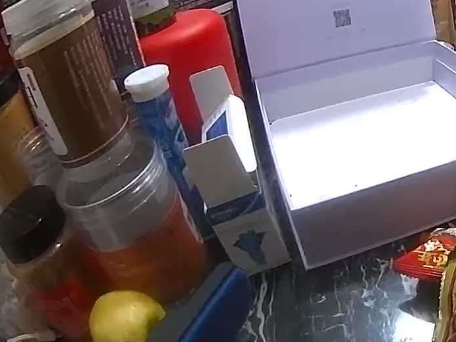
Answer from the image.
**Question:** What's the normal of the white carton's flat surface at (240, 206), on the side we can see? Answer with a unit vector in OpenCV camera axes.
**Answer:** (0.09, 0.56, -0.82)

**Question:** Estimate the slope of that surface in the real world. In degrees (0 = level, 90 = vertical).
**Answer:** 89 degrees

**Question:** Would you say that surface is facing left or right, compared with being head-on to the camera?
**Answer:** right

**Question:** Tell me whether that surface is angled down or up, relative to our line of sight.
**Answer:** down

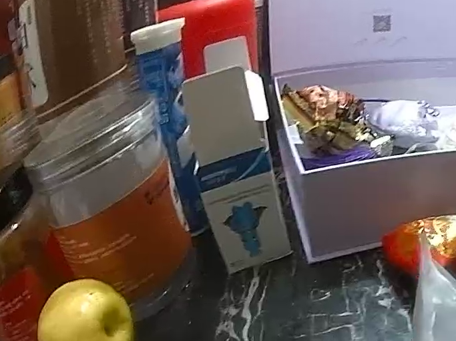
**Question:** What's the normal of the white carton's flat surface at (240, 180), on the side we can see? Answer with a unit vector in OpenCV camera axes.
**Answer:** (0.04, 0.42, -0.91)

